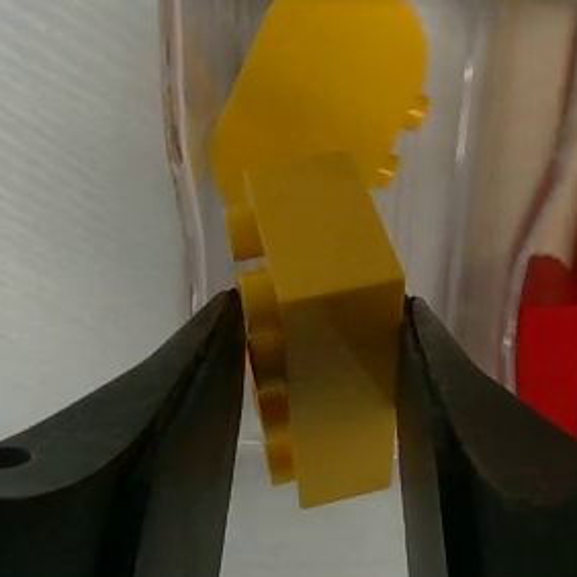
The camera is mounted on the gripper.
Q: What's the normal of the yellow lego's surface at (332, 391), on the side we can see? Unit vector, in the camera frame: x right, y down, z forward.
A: x=0.14, y=0.66, z=-0.74
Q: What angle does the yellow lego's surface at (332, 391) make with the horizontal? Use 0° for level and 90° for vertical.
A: 17 degrees
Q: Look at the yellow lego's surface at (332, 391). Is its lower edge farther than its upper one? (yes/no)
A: yes
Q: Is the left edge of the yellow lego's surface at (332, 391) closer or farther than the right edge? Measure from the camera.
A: closer
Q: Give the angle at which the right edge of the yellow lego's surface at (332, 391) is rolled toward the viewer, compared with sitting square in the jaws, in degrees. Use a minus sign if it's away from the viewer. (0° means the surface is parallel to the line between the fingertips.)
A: -12
